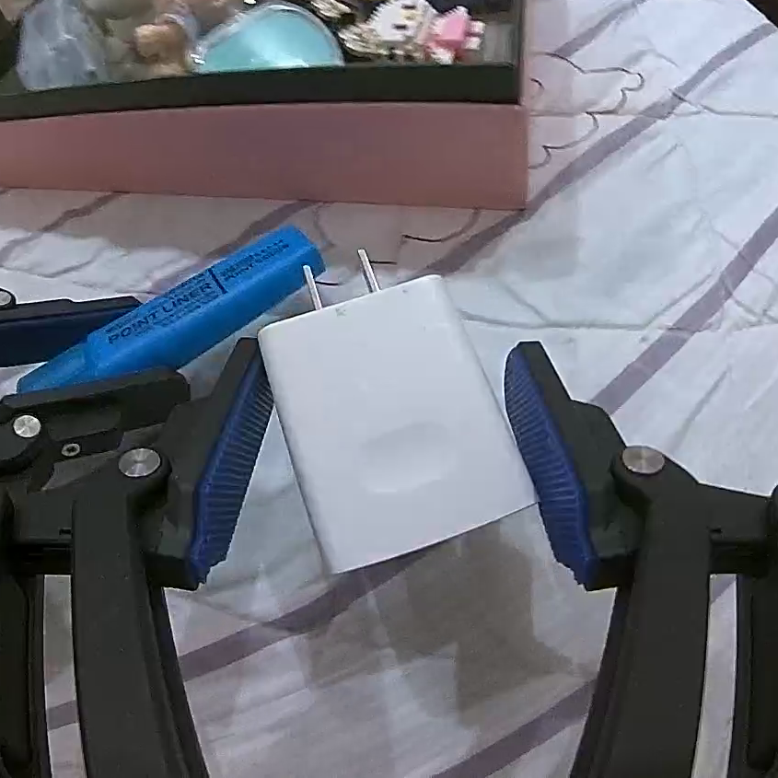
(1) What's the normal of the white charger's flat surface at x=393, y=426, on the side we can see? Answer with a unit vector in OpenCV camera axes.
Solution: [-0.05, -0.28, -0.96]
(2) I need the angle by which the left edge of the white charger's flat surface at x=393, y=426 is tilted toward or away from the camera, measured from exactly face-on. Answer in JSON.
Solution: {"direction": "away", "degrees": 3}
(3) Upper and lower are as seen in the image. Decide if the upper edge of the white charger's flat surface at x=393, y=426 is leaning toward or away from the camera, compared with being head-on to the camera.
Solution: Away.
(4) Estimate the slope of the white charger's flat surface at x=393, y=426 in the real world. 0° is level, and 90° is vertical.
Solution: 8°.
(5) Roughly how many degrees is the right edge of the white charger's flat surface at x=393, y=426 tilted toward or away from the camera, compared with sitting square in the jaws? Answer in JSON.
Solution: {"direction": "toward", "degrees": 4}
